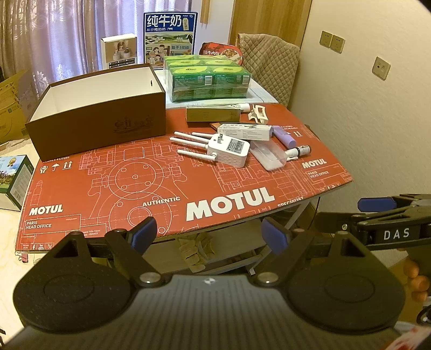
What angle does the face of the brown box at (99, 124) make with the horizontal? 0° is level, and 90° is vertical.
90°
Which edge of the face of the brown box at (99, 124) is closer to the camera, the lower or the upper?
the upper edge
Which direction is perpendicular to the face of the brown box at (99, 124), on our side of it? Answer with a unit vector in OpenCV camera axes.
x=0.40, y=0.71, z=-0.58
